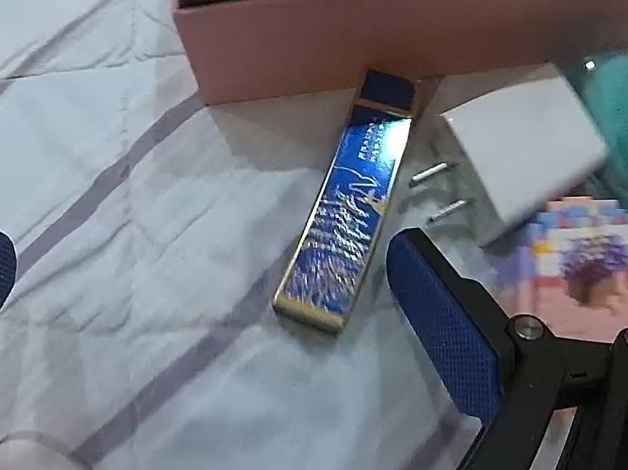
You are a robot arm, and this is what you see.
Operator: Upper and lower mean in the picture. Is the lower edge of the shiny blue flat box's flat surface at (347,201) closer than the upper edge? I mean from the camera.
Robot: Yes
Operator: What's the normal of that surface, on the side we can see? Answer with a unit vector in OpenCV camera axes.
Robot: x=0.05, y=-0.26, z=-0.96
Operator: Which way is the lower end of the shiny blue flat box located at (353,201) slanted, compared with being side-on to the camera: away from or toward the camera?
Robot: Toward the camera
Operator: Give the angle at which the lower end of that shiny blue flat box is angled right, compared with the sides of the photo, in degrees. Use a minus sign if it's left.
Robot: -19
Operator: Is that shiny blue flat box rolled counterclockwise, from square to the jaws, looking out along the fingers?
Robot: No
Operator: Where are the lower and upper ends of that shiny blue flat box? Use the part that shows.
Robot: (306,325) and (391,74)
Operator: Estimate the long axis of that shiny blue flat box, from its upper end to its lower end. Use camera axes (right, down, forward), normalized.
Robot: x=-0.34, y=0.90, z=-0.27
